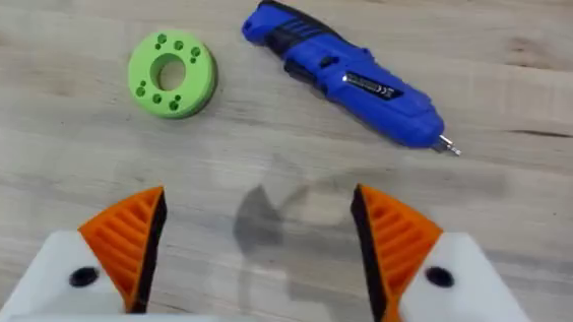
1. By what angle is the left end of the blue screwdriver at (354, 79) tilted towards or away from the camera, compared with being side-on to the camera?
9° away.
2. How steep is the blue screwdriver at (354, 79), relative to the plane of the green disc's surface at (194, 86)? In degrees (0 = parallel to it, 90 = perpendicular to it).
3°.
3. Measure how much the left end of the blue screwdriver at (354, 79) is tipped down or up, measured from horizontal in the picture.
36° up.
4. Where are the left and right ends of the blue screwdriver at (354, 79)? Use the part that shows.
(253, 6) and (458, 156)
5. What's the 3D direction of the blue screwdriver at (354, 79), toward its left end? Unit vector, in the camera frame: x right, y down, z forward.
x=-0.76, y=-0.63, z=0.16
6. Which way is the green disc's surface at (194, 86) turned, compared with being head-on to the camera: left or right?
Left.
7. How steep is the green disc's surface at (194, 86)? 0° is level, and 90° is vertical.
1°.
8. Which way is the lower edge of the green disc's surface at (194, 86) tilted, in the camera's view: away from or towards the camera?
Towards.
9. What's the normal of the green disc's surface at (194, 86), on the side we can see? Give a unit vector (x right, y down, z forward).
x=-0.07, y=-0.07, z=-0.99
